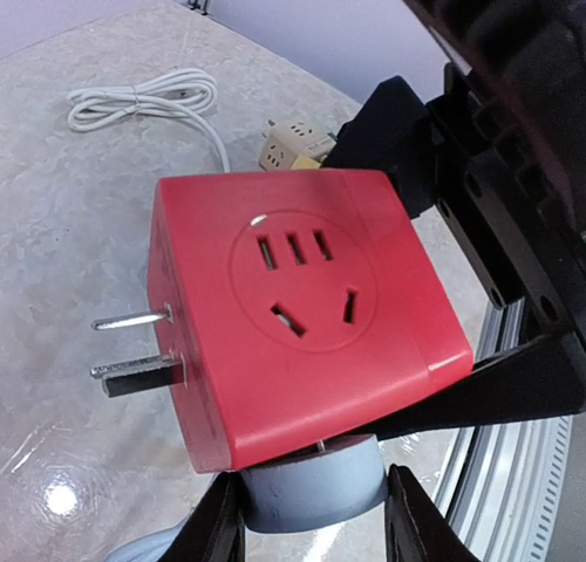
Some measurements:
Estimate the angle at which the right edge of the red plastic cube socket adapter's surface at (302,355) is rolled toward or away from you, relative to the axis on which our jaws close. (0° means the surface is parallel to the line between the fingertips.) away by 21 degrees
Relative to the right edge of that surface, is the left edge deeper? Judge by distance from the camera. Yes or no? no
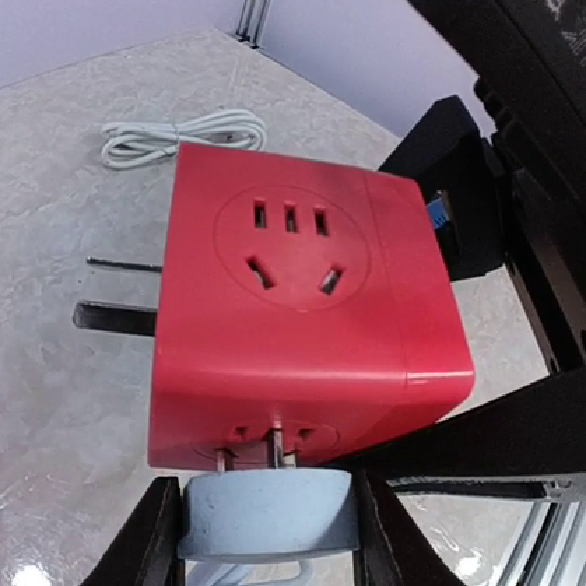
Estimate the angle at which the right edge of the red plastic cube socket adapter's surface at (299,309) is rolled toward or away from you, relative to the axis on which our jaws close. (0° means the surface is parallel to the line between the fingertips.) away by 12 degrees
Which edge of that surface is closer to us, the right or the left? left
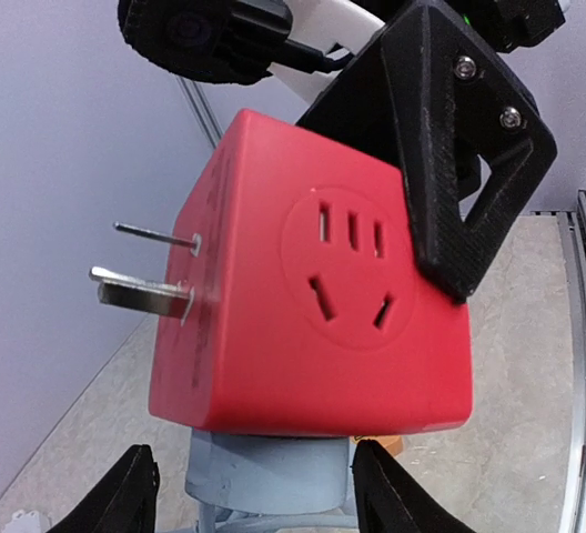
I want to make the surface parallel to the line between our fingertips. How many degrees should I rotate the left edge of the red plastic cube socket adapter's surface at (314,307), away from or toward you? turn it away from me by 18 degrees
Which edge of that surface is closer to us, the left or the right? left
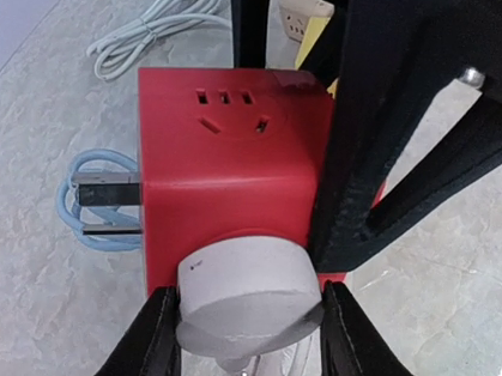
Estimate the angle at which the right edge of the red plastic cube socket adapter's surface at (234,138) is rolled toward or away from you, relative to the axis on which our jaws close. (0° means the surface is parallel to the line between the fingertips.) away by 7 degrees
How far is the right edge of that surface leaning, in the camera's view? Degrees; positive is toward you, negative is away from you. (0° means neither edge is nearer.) -8
